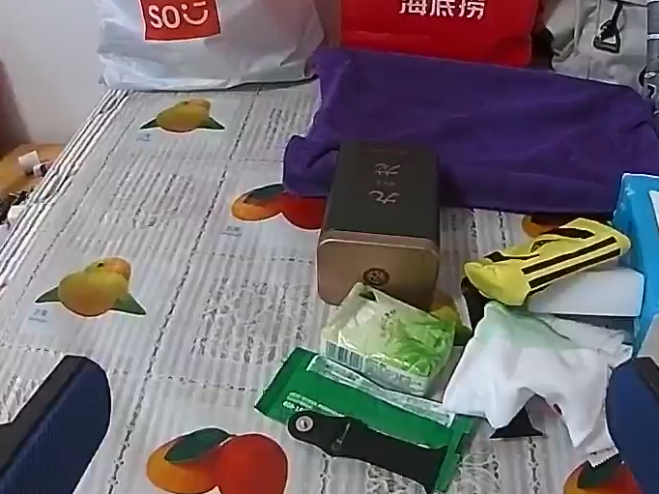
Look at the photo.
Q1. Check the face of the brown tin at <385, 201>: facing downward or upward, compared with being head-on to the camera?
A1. Upward.

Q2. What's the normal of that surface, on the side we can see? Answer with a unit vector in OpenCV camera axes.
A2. x=-0.01, y=-0.71, z=-0.70

